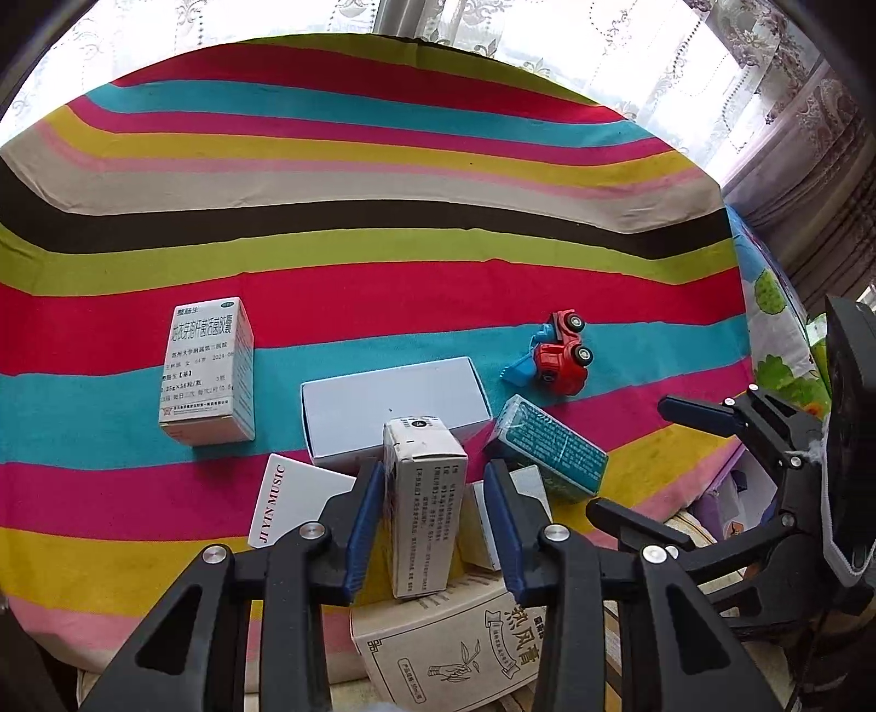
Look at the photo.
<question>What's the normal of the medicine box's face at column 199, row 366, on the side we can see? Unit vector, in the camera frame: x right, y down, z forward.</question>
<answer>[0.25, -0.48, -0.84]</answer>
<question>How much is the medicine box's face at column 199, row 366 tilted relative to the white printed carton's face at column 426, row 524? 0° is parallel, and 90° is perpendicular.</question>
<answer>40°</answer>
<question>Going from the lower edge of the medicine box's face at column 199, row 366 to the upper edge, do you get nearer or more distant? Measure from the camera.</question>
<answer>more distant</answer>
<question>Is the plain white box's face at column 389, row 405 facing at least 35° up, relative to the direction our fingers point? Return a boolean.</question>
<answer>true</answer>
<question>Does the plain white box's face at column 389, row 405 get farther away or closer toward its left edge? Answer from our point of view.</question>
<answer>closer</answer>
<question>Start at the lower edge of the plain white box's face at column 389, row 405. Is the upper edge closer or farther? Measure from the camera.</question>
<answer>farther</answer>
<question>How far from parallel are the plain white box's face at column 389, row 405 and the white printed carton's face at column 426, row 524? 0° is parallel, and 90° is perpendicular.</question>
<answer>42°</answer>
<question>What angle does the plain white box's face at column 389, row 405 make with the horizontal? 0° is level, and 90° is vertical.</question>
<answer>1°</answer>
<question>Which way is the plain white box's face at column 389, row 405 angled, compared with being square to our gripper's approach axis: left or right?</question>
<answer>right</answer>
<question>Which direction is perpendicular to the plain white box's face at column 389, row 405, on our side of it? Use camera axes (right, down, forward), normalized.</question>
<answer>[0.27, -0.51, -0.82]</answer>
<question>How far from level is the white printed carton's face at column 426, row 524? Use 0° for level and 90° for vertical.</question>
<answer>42°</answer>
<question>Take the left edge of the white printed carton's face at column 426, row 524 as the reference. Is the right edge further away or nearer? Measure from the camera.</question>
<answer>further away</answer>
